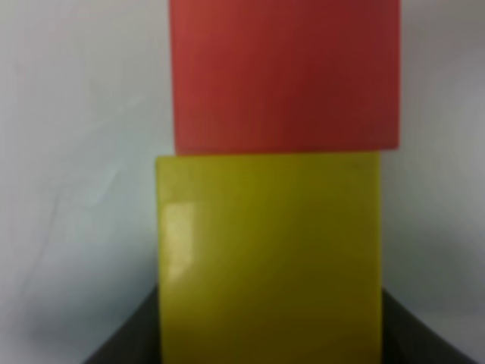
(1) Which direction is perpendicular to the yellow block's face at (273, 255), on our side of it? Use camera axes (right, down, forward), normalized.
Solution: (-0.01, 0.12, -0.99)
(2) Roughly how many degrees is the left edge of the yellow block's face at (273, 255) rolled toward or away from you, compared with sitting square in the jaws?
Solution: Away from me by 3°.
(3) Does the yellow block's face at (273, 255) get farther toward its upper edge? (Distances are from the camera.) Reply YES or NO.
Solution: NO
